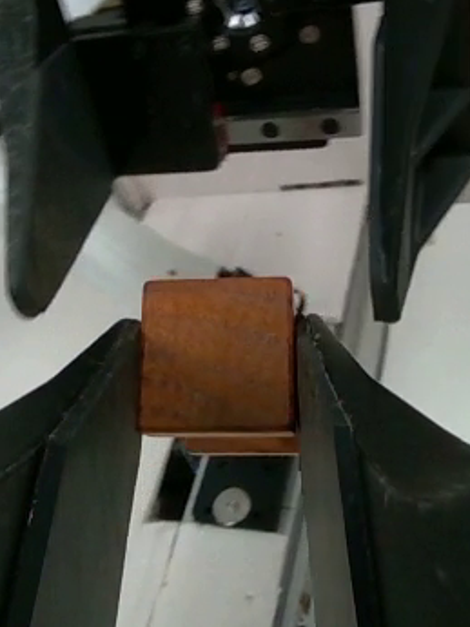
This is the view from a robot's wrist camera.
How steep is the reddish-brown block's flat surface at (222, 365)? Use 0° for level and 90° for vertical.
29 deg

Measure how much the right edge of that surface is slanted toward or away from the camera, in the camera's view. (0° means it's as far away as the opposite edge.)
toward the camera by 8 deg

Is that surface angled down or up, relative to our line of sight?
up

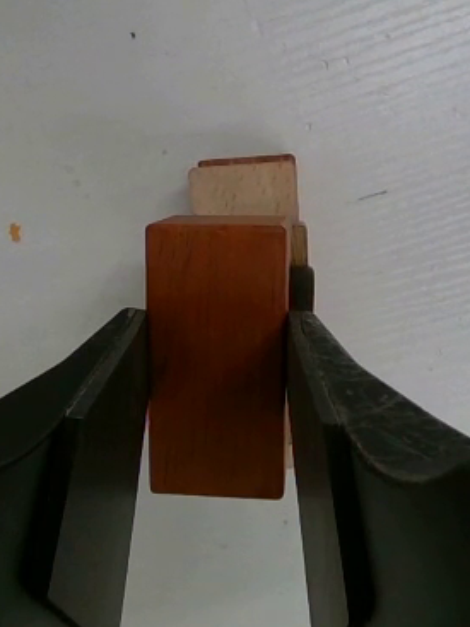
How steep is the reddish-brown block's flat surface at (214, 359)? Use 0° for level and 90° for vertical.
3 deg

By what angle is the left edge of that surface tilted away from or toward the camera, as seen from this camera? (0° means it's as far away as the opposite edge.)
away from the camera by 9 deg

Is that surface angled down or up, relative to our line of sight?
down

